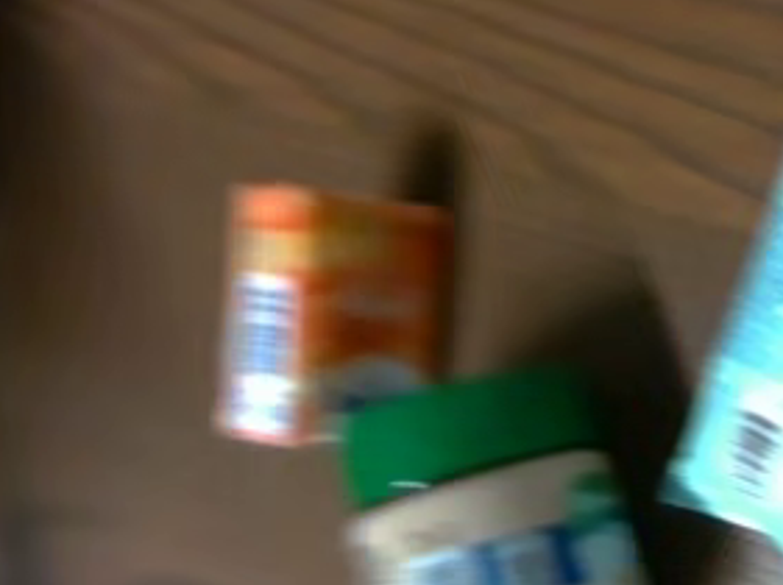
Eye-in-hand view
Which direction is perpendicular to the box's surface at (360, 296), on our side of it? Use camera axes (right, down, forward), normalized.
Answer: [0.59, 0.07, -0.81]
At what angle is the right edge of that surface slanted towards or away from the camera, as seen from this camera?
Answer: Away by 34 degrees.
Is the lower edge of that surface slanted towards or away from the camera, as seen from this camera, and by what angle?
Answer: Away by 5 degrees.
